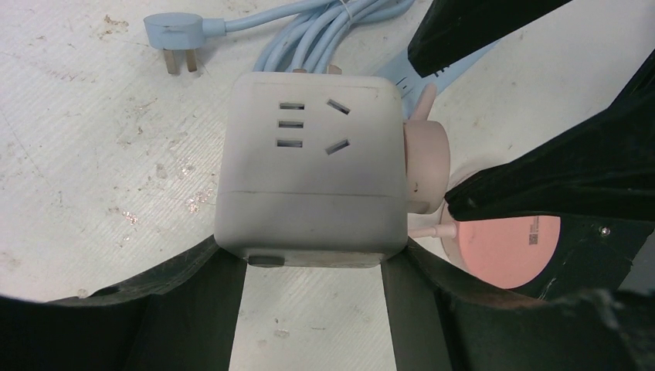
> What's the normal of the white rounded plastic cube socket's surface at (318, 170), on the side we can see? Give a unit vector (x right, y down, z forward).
[0.06, -0.31, -0.95]
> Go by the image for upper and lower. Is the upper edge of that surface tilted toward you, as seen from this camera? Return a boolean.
False
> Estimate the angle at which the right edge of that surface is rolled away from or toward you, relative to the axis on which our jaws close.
3° away from me.
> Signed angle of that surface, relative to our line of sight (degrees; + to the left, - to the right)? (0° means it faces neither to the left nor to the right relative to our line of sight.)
-2
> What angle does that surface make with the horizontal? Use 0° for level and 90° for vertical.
22°.
